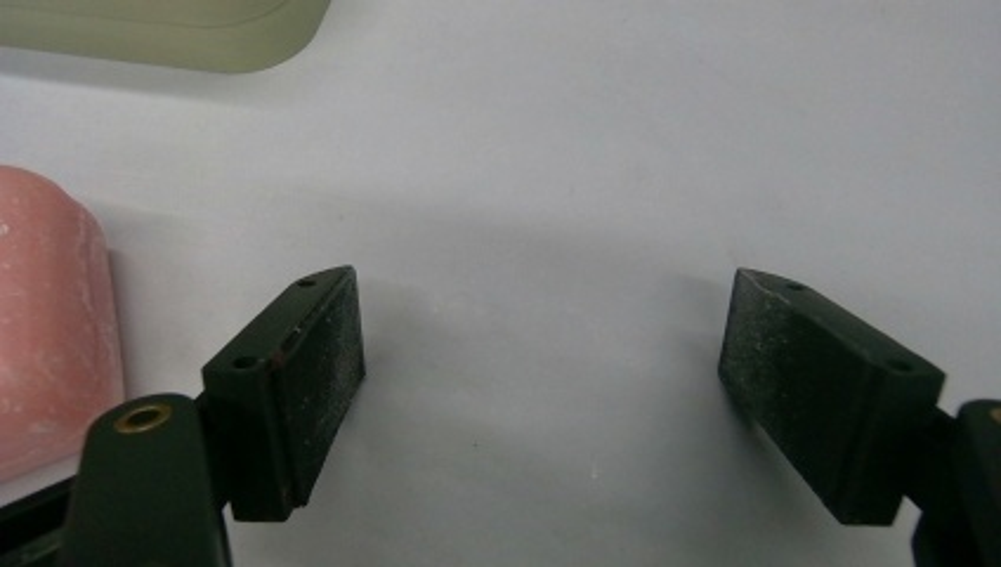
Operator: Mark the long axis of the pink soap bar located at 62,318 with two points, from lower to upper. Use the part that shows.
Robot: 69,466 and 55,171
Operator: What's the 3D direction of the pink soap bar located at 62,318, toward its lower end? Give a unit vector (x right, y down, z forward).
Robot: [0.35, 0.86, -0.36]
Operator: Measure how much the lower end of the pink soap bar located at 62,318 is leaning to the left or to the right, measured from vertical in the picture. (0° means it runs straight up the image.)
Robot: 3° to the right.
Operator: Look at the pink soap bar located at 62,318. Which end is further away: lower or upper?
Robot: The upper end.
